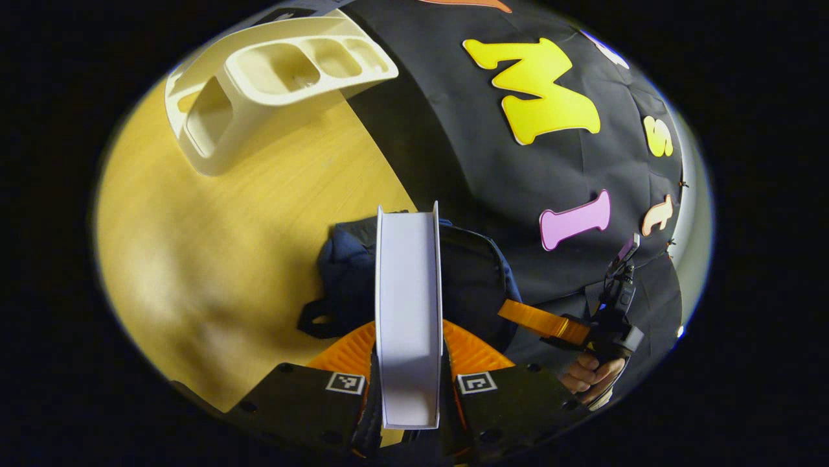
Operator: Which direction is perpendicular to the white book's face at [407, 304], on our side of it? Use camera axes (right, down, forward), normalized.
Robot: [0.02, -0.42, -0.91]
